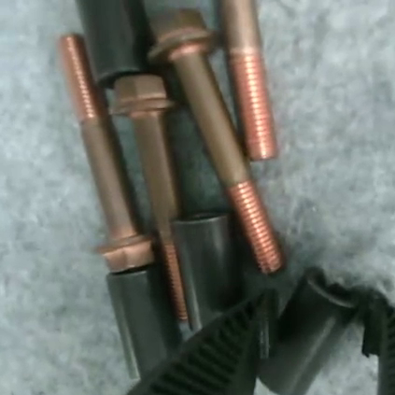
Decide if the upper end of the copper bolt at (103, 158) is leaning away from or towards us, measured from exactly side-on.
Away from us
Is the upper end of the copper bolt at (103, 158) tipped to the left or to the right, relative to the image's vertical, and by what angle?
To the left by 15 deg
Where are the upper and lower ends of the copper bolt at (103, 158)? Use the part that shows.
(70, 34) and (133, 268)
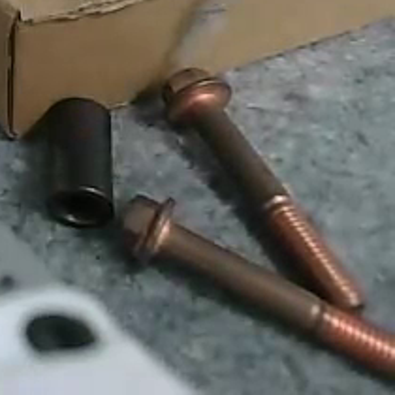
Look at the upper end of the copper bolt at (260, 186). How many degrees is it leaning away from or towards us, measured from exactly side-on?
Away from us by 25 deg
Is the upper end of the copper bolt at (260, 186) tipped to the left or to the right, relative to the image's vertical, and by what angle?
To the left by 38 deg
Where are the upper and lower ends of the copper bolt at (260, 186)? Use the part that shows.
(173, 75) and (355, 311)
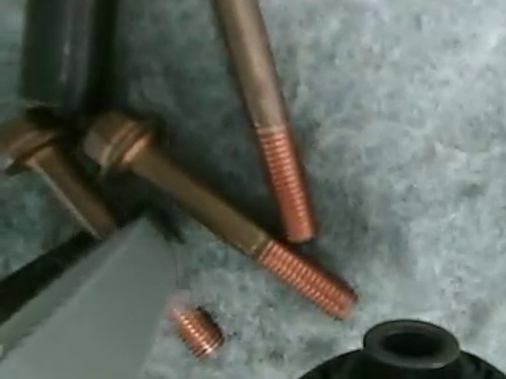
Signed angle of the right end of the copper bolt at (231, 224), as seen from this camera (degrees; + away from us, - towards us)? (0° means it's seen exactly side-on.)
-7
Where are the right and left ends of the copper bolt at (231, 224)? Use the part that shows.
(350, 311) and (93, 123)
